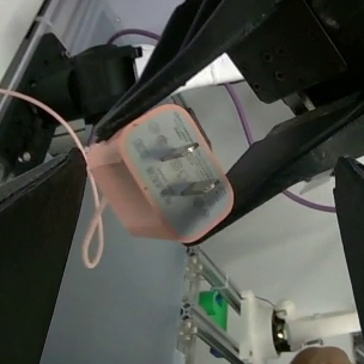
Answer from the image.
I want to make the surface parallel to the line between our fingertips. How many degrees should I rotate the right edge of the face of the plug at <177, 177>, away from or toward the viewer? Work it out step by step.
Normal (right, down, forward): [0.38, -0.03, -0.92]
Line between the fingertips: [0.99, 0.02, -0.10]
Result: turn it 28° toward the viewer
